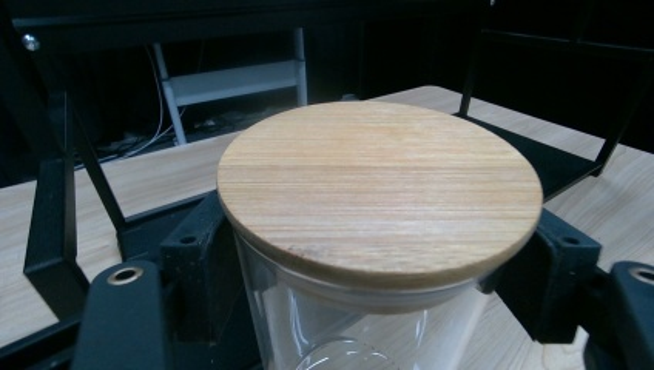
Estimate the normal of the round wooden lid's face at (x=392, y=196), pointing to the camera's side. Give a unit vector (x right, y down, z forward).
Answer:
(0.01, -0.81, -0.59)
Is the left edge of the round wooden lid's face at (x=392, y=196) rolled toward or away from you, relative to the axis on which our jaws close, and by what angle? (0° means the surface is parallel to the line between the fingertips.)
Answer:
1° toward
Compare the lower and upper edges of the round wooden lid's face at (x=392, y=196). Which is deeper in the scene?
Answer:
Upper
